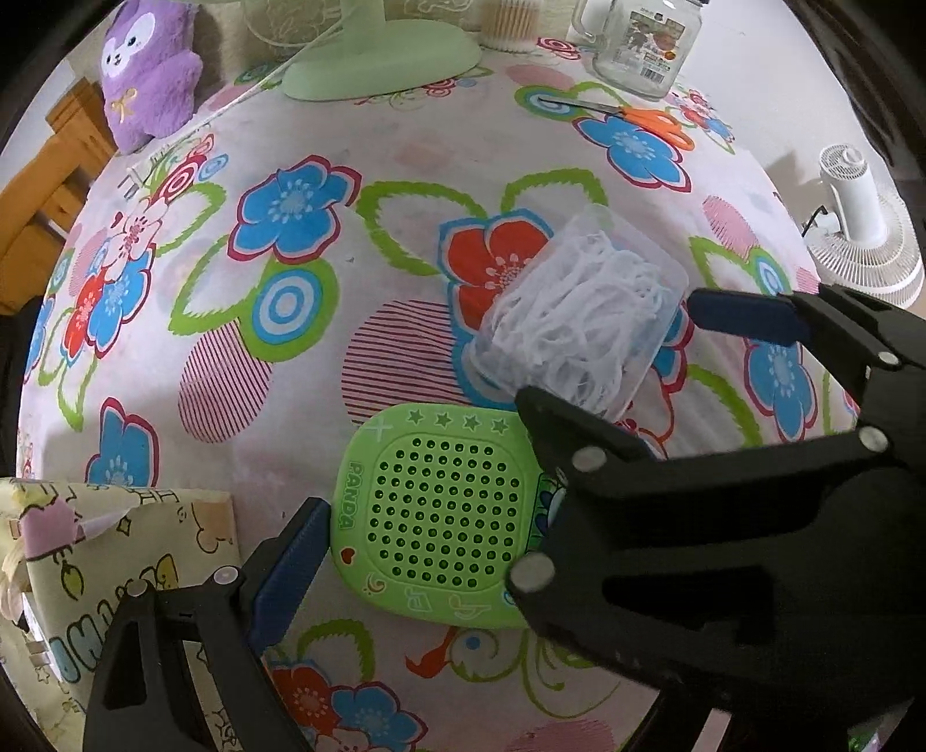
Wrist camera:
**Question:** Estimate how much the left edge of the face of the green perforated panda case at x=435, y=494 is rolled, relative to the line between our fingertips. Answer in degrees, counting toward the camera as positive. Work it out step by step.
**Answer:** Normal (right, down, forward): [-0.01, -0.40, -0.92]
Line between the fingertips: [1.00, 0.01, 0.00]
Result: -1

